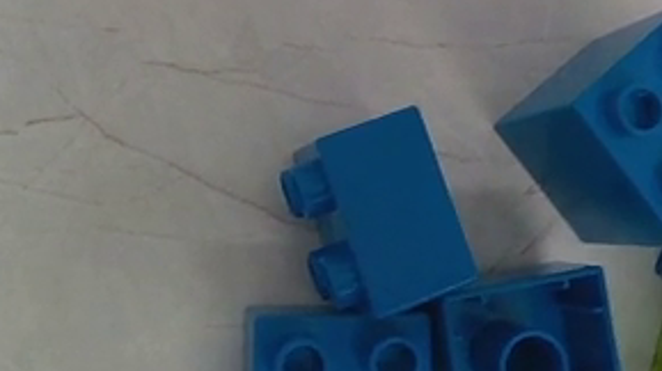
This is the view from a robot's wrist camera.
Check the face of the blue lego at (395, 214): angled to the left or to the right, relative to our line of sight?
right
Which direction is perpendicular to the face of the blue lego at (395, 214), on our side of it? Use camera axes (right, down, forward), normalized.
(0.12, -0.05, -0.99)
